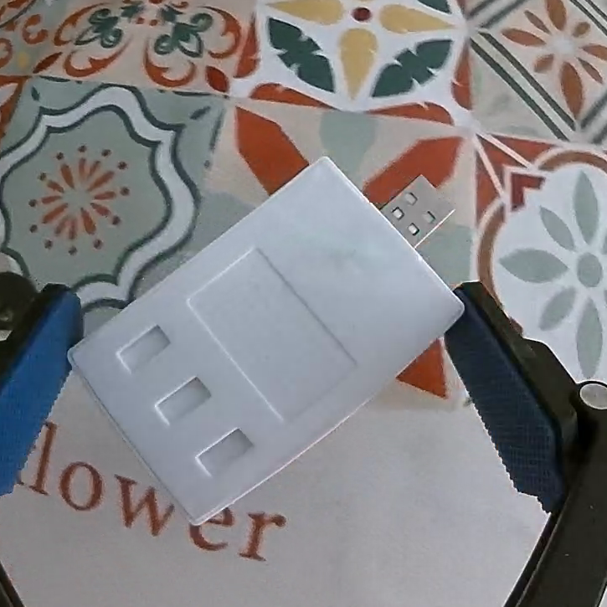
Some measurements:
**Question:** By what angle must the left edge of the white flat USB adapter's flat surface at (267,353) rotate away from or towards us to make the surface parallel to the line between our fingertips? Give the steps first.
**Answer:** Normal (right, down, forward): x=0.02, y=-0.13, z=-0.99
Line between the fingertips: x=1.00, y=-0.01, z=0.08
Result: turn it 4° towards us

